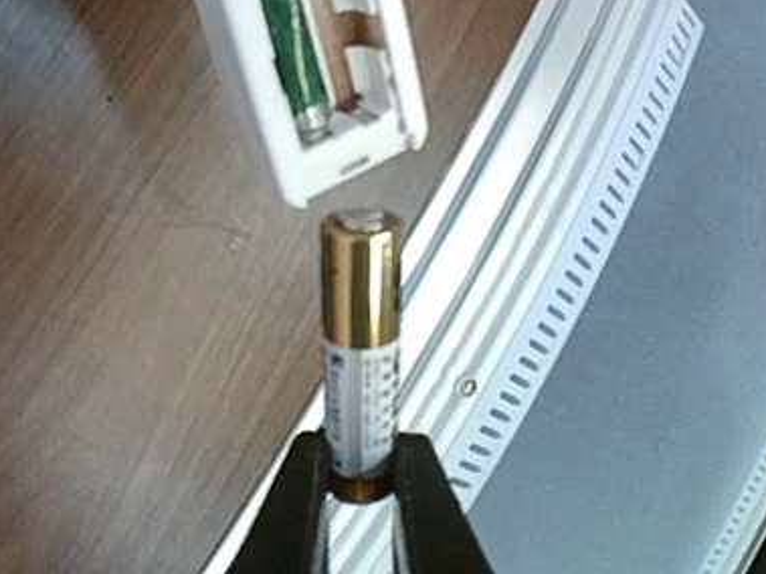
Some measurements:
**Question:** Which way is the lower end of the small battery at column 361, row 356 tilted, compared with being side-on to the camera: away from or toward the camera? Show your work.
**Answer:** Ends: lower column 360, row 502; upper column 362, row 211
Axis, upper to lower (right, down, forward): [-0.02, 0.88, 0.48]
Result: Away.

